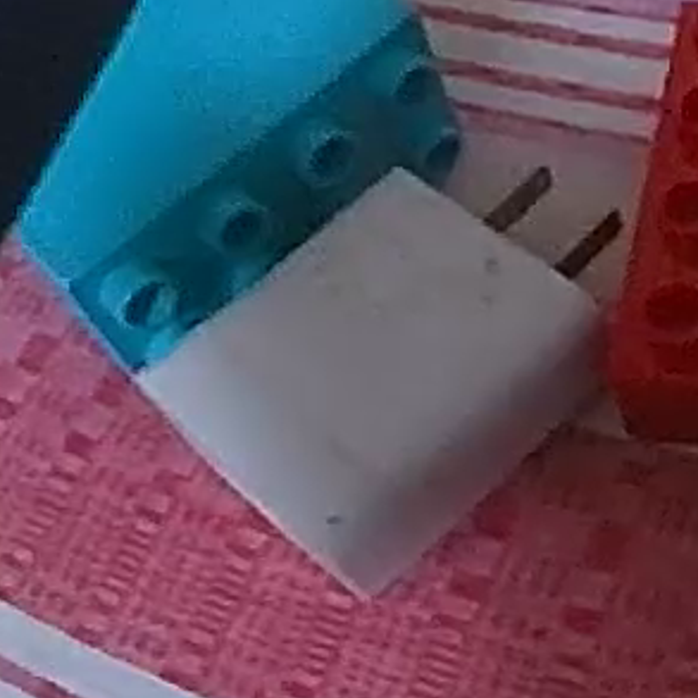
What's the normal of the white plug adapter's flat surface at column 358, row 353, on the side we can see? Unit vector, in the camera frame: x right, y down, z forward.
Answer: [-0.23, -0.45, -0.86]
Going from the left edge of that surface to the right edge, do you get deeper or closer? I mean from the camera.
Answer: Closer
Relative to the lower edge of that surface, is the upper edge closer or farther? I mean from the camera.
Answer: Farther
